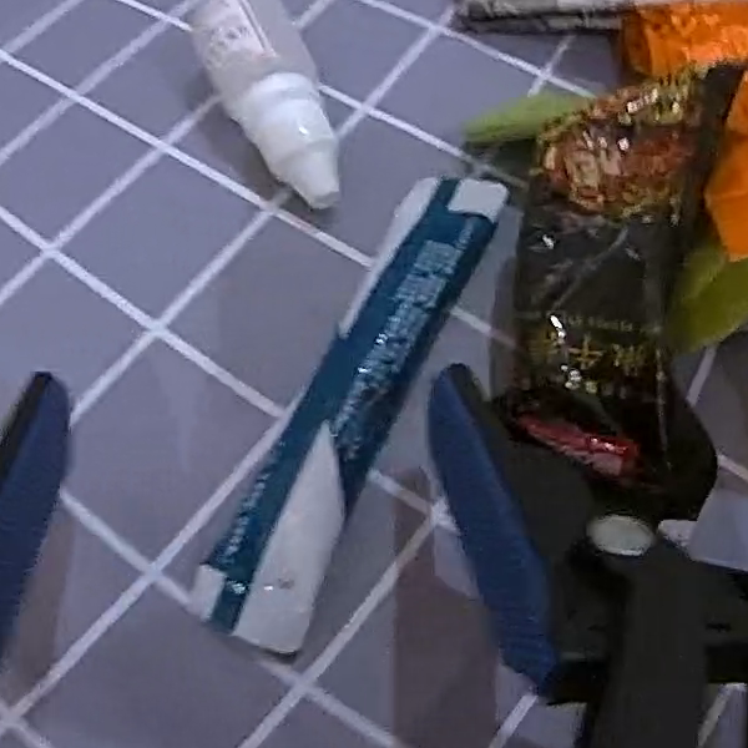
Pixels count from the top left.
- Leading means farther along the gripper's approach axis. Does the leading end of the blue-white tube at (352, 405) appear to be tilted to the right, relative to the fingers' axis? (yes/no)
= Yes
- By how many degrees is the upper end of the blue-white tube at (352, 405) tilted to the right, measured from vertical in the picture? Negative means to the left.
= 27
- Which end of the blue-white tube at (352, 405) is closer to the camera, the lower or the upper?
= Lower
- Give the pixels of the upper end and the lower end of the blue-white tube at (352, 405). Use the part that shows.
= (464, 167) and (226, 634)
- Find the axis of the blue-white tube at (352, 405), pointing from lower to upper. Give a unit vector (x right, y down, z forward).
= [0.40, -0.82, 0.41]
